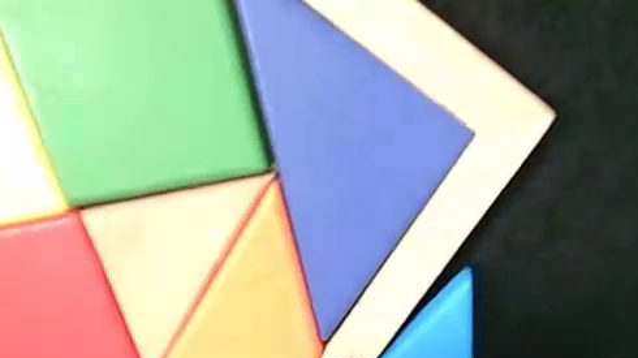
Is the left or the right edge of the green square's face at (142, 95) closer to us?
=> the right edge
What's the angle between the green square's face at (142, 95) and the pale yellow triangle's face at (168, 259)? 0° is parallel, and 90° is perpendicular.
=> 1°
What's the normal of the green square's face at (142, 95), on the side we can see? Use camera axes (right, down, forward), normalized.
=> [-0.14, 0.16, -0.98]
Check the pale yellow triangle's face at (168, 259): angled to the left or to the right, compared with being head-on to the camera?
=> to the left
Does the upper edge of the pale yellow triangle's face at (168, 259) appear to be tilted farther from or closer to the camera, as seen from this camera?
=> closer to the camera
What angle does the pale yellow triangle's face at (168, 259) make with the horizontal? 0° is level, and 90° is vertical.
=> 1°
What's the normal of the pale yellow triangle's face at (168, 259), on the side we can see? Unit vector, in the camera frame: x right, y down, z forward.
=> [-0.15, 0.14, -0.98]
